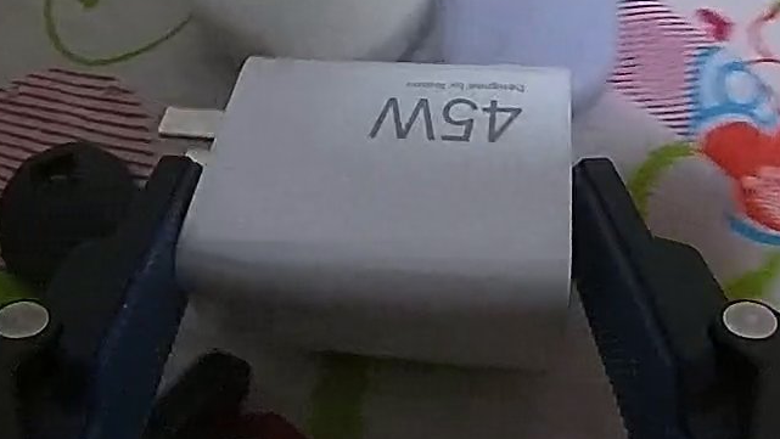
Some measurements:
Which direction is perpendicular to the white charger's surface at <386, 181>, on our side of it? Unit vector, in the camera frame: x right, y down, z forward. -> [-0.10, -0.51, -0.85]
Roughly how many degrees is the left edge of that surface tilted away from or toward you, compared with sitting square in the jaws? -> Away from me by 6 degrees.
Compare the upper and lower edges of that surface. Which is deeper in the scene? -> The upper edge.
